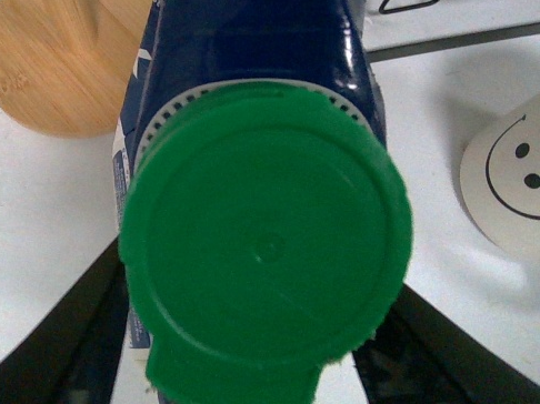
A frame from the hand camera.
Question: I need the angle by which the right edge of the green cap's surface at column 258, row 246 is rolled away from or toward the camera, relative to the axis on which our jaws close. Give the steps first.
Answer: Normal (right, down, forward): (0.21, 0.38, -0.90)
Line between the fingertips: (0.98, 0.01, 0.21)
Result: 2 deg away.

